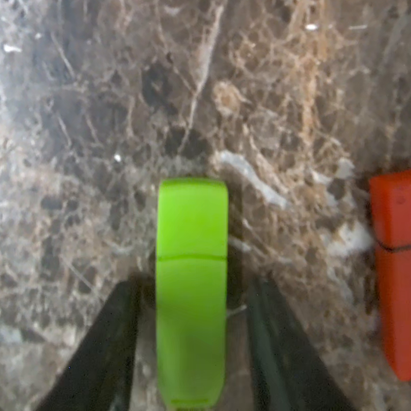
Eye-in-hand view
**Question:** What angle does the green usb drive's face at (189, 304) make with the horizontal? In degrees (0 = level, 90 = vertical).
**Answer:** 3 degrees

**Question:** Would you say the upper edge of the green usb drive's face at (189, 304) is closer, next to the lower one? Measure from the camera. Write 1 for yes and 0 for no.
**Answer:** 1

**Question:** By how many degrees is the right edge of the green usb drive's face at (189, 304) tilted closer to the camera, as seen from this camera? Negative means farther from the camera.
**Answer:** 0

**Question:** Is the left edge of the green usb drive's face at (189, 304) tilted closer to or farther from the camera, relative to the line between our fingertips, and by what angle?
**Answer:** Closer by 1 degree

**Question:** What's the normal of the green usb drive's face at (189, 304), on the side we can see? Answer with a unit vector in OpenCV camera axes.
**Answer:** [0.04, 0.37, -0.93]

